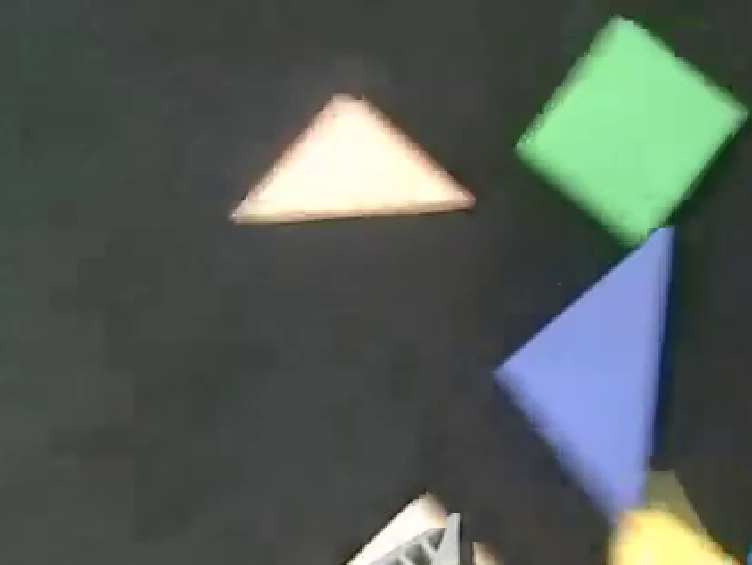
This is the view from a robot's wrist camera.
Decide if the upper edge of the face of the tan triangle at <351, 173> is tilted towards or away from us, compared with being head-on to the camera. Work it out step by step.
Normal (right, down, forward): x=-0.22, y=-0.21, z=-0.95
Result: away from us
